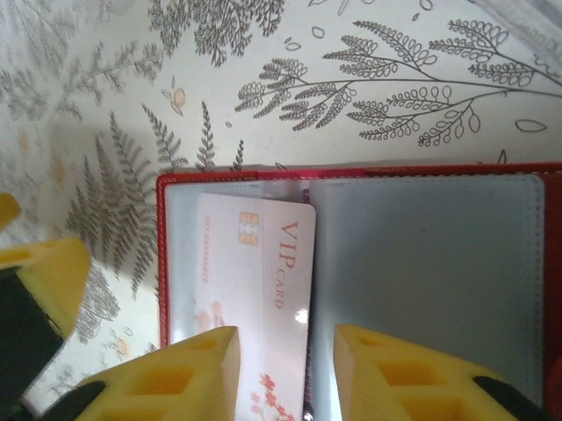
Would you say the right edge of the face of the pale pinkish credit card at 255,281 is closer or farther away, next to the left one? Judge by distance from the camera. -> closer
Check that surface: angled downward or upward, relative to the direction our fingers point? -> upward
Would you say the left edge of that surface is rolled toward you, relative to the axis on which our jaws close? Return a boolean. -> false
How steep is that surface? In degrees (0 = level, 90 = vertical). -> 2 deg
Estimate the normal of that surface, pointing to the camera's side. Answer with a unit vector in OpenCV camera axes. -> x=-0.58, y=0.05, z=-0.81
